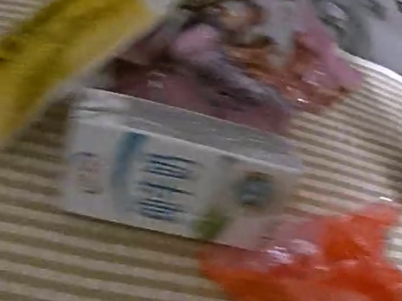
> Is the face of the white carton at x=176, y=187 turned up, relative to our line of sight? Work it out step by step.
Normal (right, down, forward): [0.04, 0.47, -0.88]
Result: No.
